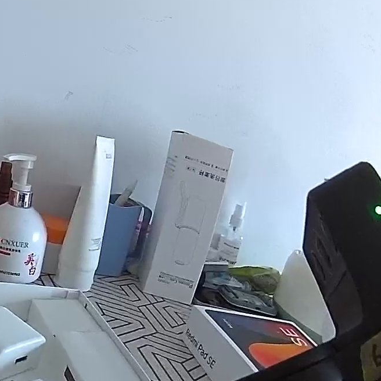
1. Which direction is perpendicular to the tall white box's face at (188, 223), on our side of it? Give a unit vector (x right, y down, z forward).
x=0.23, y=0.16, z=-0.96
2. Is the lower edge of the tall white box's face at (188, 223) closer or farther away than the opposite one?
Farther away.
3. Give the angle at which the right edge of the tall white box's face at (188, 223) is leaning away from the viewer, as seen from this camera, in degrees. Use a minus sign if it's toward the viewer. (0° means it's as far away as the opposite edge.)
13
